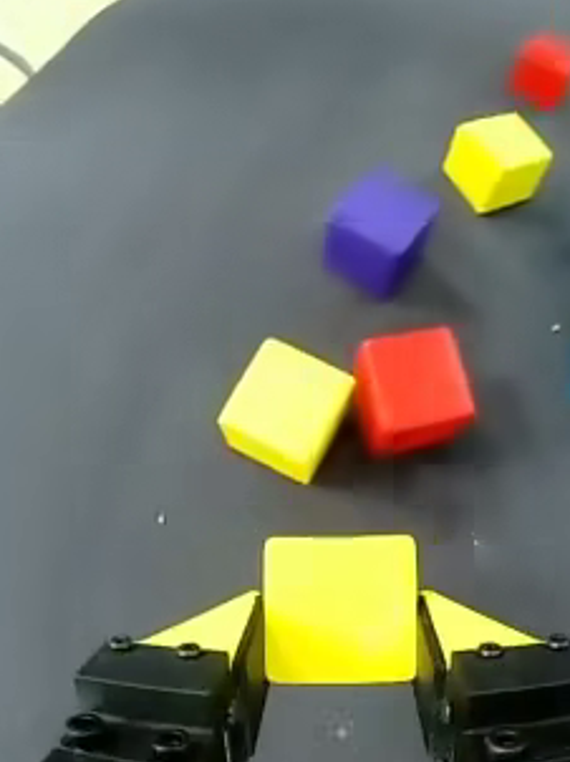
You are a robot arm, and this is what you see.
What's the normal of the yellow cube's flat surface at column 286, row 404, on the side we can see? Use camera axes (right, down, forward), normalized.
x=-0.03, y=-0.36, z=-0.93
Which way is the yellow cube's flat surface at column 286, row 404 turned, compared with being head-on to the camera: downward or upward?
up
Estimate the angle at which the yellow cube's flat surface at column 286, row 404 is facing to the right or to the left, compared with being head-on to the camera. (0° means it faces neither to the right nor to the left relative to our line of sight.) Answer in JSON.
{"direction": "left", "degrees": 1}
